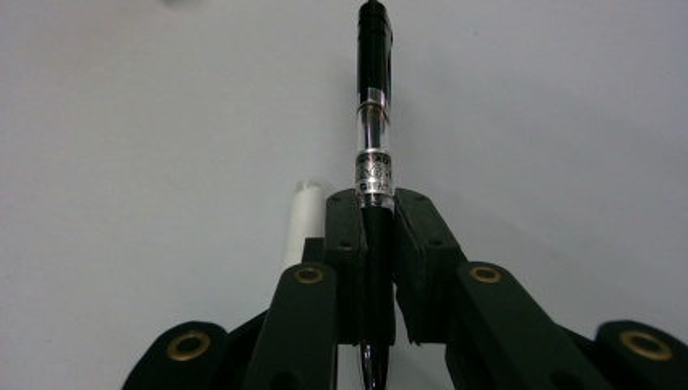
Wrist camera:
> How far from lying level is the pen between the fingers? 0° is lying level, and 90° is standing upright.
8 degrees
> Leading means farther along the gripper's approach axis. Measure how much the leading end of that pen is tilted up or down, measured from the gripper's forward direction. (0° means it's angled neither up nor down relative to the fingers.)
55 degrees up
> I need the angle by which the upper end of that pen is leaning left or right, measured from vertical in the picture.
1 degree left
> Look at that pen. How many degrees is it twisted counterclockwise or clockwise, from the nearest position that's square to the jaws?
0 degrees
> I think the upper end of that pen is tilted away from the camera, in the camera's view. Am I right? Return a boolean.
true
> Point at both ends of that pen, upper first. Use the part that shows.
<372, 0> and <380, 389>
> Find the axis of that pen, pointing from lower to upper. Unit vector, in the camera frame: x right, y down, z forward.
x=0.01, y=-0.96, z=0.29
